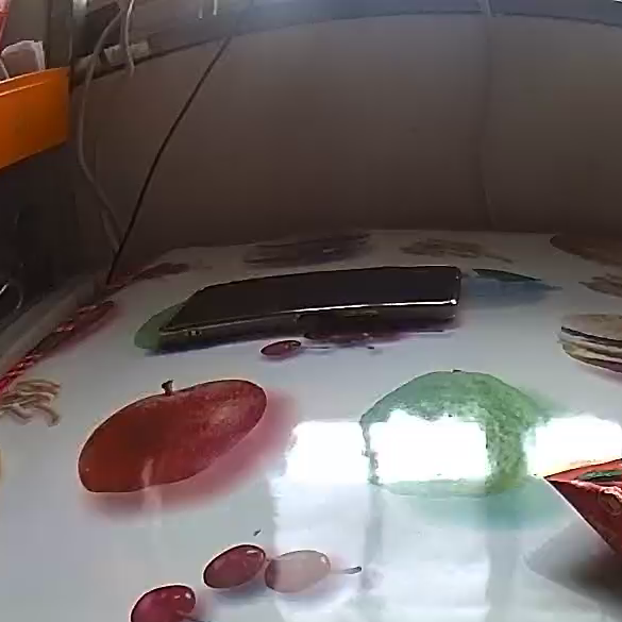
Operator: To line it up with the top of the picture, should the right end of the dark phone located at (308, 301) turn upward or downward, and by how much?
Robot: Turn it down by 7°.
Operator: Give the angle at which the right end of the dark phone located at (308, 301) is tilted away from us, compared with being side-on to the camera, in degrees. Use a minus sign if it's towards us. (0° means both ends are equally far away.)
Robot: -10
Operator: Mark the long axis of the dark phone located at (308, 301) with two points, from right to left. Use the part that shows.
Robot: (460, 289) and (159, 328)
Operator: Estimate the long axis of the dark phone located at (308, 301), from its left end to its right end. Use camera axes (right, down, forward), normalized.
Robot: x=0.98, y=-0.08, z=-0.17
